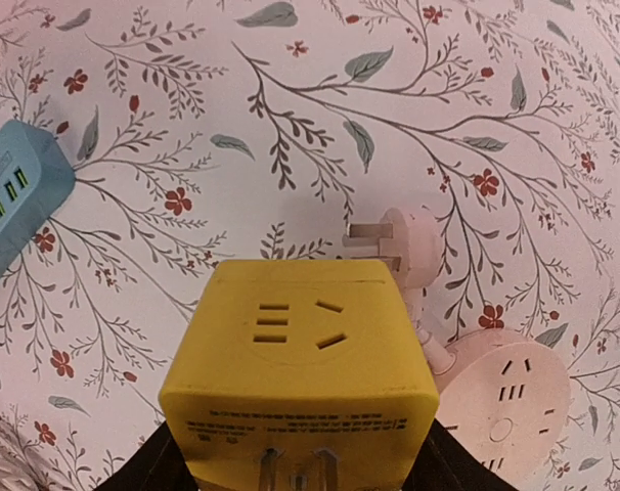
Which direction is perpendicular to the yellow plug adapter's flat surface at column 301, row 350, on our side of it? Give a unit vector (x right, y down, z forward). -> [0.02, -0.89, -0.45]
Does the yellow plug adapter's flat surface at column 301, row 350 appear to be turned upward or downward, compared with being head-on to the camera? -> Upward
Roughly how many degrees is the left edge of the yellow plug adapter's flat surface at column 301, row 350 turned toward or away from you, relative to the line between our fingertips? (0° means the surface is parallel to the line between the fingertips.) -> 1° toward me
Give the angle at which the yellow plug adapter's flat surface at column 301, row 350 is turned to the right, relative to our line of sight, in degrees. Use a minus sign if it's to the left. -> 1
